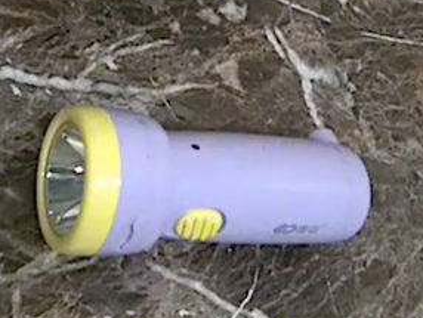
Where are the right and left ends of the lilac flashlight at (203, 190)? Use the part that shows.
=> (369, 196) and (36, 184)
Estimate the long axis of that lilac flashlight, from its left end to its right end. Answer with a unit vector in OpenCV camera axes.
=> x=0.83, y=0.05, z=0.56
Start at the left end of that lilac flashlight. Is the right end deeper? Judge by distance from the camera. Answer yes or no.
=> Yes.
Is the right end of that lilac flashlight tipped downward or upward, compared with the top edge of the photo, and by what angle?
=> 2 deg down.
